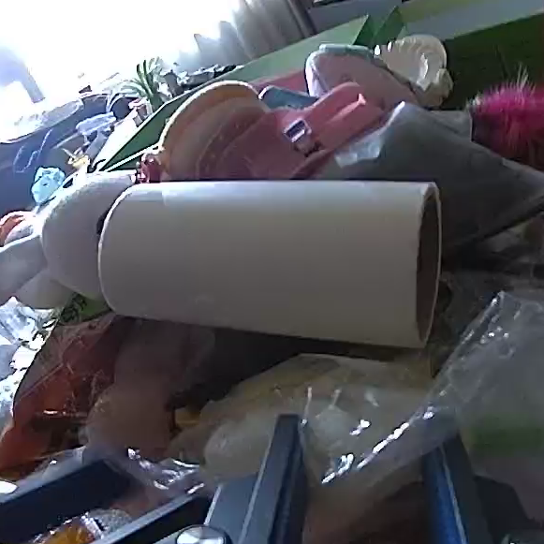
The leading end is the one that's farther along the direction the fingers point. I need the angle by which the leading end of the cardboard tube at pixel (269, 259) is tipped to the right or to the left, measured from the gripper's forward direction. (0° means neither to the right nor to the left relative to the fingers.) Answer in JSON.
{"direction": "left", "degrees": 75}

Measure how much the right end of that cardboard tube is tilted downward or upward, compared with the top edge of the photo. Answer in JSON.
{"direction": "down", "degrees": 3}

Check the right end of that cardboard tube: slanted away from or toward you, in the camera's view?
toward

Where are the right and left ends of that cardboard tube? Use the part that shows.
(439, 270) and (99, 250)

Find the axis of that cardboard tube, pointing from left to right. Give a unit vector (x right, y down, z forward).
(0.91, 0.06, -0.41)

